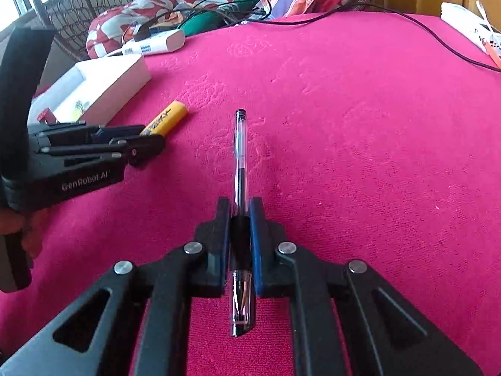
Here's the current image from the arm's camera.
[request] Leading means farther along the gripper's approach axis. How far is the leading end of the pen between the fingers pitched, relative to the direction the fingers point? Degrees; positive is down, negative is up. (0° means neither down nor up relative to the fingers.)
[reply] -34
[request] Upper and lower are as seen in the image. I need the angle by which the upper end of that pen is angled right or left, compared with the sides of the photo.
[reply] 1° left
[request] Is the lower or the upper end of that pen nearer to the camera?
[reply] the lower end
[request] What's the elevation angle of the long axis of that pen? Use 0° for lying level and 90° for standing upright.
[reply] 0°
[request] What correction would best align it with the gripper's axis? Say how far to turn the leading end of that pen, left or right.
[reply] 0°
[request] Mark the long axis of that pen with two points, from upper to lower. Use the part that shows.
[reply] (239, 109) and (242, 336)
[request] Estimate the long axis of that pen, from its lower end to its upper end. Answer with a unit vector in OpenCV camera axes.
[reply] [-0.03, -0.86, 0.51]
